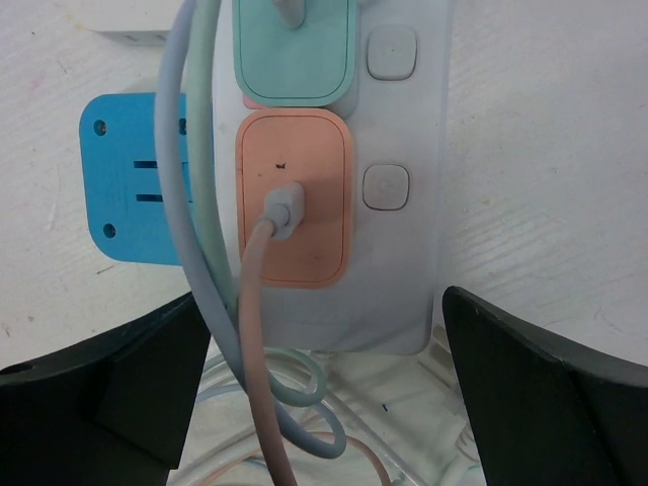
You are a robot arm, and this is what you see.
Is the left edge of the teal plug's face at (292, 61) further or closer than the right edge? further
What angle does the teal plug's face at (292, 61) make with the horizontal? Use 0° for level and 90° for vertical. 2 degrees
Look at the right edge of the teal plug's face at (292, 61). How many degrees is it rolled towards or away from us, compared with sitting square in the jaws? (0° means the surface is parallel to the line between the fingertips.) towards by 5 degrees
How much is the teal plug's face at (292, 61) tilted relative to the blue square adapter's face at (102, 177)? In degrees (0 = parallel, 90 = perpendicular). 7 degrees
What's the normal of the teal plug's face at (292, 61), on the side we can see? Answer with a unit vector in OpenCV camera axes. [-0.11, 0.14, -0.98]
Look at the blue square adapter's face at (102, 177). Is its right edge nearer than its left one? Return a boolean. true
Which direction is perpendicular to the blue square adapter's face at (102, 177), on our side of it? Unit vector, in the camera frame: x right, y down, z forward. [-0.23, 0.17, -0.96]
